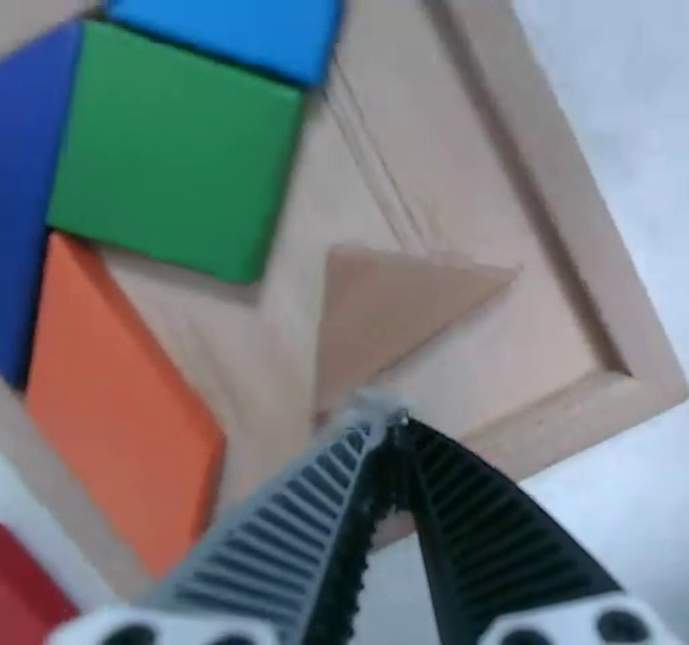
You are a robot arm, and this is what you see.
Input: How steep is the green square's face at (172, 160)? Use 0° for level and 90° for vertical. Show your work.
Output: Normal (right, down, forward): x=-0.10, y=0.25, z=-0.96
Up: x=-0.11, y=0.19, z=-0.97
Result: 3 degrees
